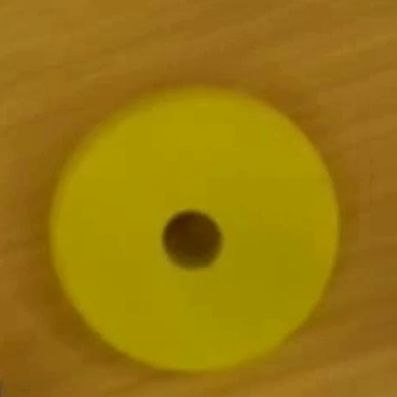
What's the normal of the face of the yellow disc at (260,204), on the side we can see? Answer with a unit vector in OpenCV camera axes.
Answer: x=0.07, y=0.18, z=-0.98
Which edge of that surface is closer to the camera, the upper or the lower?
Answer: The upper edge
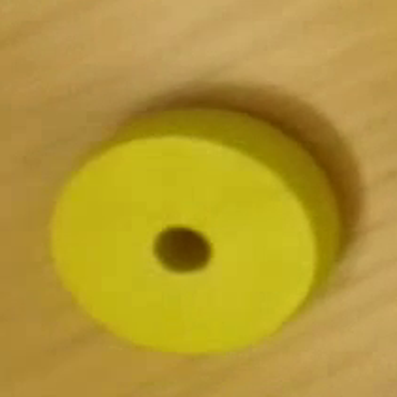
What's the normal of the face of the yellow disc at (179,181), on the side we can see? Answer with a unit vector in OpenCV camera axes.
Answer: x=-0.38, y=0.44, z=-0.82
